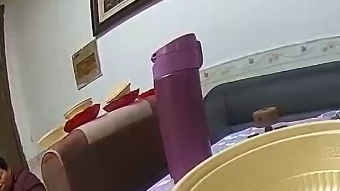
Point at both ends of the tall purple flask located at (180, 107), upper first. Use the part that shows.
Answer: (174, 36) and (191, 177)
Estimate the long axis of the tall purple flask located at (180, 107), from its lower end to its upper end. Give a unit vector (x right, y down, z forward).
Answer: [-0.19, -0.98, 0.09]
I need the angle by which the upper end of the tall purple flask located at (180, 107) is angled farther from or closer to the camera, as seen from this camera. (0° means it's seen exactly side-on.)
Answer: farther from the camera by 3°
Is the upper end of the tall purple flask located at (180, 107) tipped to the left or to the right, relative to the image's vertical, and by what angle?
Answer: to the left by 7°
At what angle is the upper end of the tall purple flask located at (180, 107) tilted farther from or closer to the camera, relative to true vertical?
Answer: farther from the camera by 6°
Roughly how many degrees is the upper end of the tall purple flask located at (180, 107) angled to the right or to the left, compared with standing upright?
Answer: to the right by 6°
